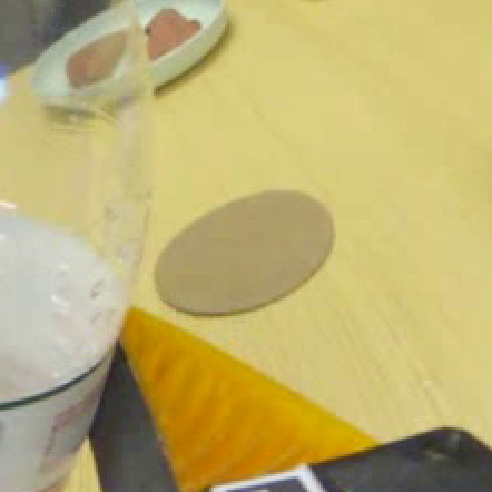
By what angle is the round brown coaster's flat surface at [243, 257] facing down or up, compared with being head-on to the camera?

Up by 46°.

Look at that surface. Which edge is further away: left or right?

The left edge.

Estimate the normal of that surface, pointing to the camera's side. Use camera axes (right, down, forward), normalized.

[-0.24, -0.71, -0.66]

